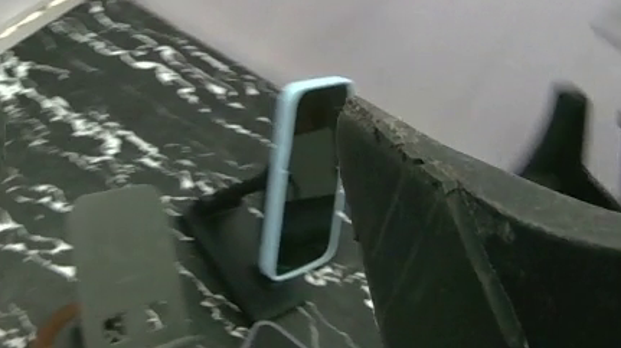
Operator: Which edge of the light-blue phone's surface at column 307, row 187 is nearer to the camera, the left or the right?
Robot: The left edge
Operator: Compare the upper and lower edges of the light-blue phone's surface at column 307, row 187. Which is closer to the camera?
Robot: The upper edge
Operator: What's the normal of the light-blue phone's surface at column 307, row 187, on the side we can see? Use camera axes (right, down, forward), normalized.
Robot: x=0.75, y=0.33, z=-0.58
